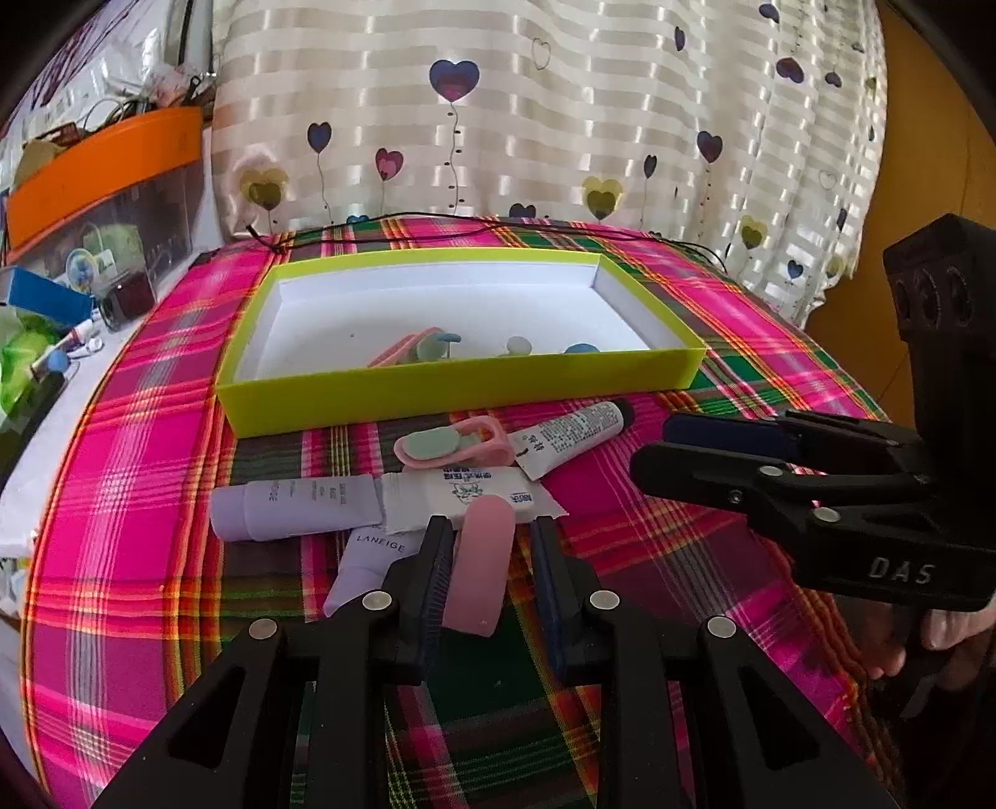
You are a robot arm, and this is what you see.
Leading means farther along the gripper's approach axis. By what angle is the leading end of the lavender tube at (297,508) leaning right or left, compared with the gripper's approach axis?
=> Right by 64 degrees
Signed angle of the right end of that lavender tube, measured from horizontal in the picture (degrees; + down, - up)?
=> -7
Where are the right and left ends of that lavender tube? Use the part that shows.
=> (385,496) and (209,518)
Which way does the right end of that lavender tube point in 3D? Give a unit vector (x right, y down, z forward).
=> [0.89, -0.08, 0.45]
